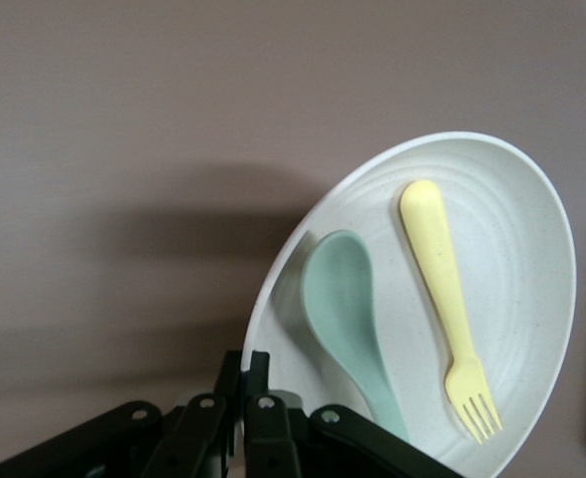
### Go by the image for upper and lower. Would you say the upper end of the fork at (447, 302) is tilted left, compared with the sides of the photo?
Yes

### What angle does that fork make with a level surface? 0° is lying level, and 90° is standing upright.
5 deg

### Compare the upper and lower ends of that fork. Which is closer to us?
Upper

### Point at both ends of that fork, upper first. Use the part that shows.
(415, 180) and (483, 443)

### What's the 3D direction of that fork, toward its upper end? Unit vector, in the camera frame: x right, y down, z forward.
(-0.33, -0.90, -0.29)

